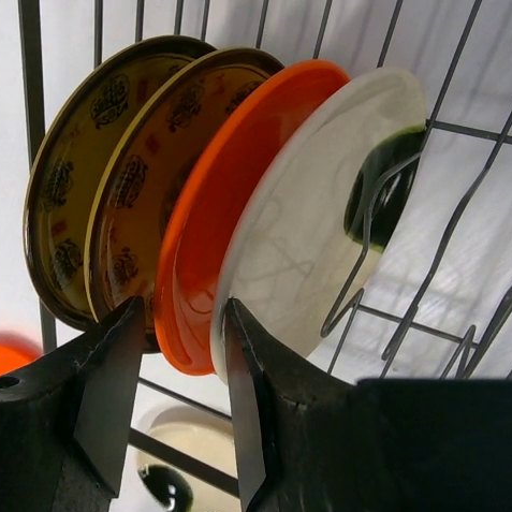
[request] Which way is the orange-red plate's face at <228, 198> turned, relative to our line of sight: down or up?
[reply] Down.
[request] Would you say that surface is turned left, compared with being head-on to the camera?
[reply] No.
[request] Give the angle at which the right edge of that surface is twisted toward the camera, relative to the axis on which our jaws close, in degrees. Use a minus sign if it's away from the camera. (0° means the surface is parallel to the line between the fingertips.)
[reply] -44
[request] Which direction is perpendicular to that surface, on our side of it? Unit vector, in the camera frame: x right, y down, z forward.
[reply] (0.76, 0.42, -0.49)
